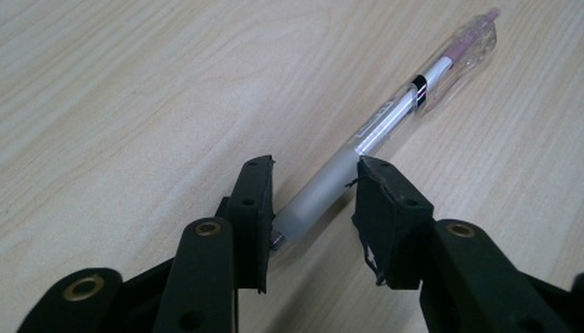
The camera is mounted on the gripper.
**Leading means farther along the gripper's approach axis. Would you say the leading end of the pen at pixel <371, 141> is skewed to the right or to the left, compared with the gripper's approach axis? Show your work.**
Ends: right <502, 13>; left <267, 242>
Axis, left to right (right, down, forward): (0.70, -0.63, 0.34)
Fingers: (-0.01, -0.30, 0.95)
Result: Right.

